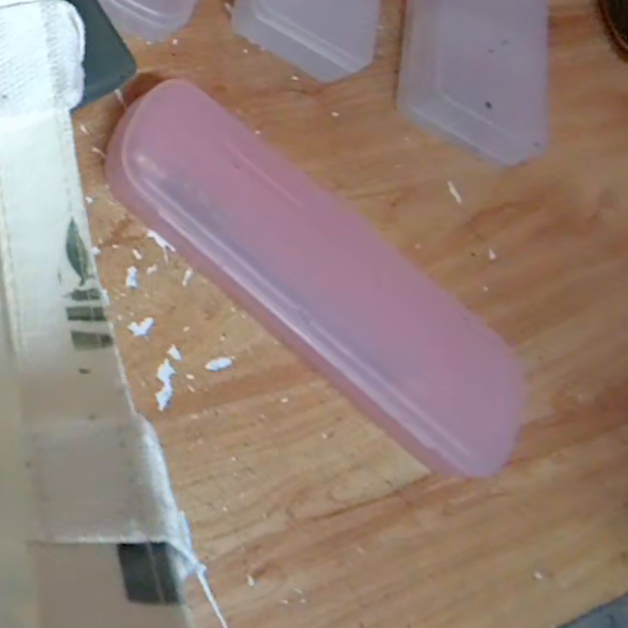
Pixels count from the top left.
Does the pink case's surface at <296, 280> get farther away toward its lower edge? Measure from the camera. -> No.
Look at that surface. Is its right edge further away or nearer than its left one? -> Further away.
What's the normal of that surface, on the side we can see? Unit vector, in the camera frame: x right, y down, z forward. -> x=0.63, y=-0.24, z=-0.74
